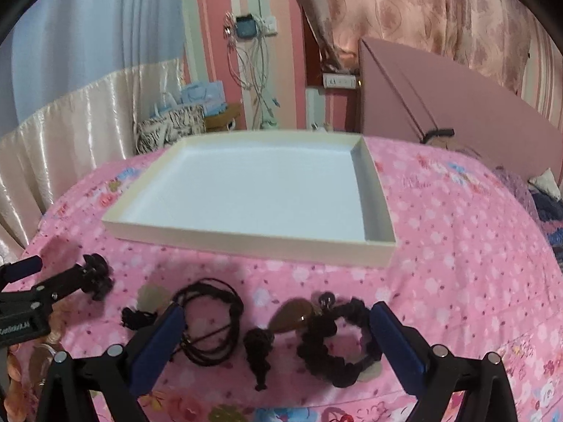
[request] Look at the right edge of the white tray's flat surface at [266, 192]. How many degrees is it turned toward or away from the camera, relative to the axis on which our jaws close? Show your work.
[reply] Normal (right, down, forward): x=-0.05, y=-0.75, z=-0.65
Line between the fingertips: x=1.00, y=0.00, z=0.02
Result: 4 degrees toward.
